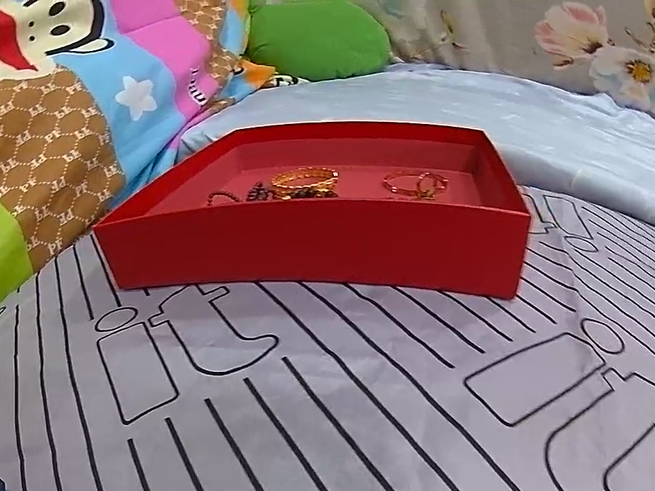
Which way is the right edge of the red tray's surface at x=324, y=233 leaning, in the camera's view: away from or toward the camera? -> Toward the camera.
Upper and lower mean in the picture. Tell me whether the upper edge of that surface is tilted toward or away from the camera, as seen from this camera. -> Toward the camera.
